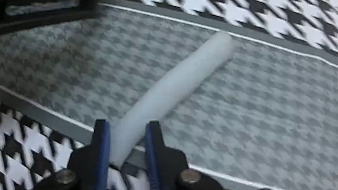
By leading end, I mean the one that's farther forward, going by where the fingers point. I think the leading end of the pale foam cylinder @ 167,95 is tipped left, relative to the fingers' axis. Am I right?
No.
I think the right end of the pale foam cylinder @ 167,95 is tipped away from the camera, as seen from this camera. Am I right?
Yes.
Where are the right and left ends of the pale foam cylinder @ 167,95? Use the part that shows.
230,35 and 101,152
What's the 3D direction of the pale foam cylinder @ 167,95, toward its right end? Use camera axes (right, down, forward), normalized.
x=0.70, y=-0.63, z=0.34
